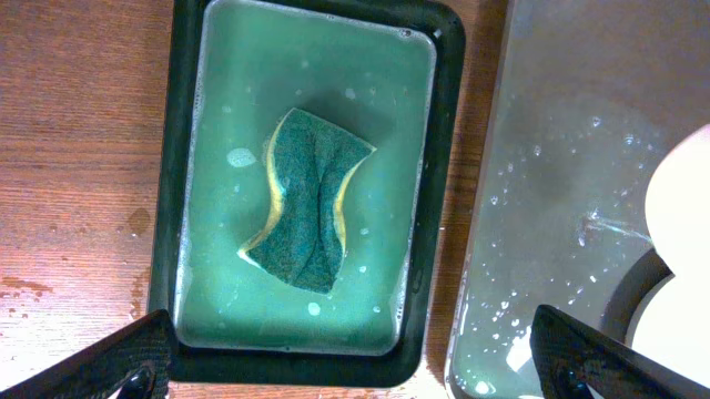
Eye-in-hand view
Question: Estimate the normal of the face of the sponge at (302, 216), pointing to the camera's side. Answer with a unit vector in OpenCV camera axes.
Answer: [0.12, 0.04, -0.99]

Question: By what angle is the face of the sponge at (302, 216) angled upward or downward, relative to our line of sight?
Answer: downward by 5 deg

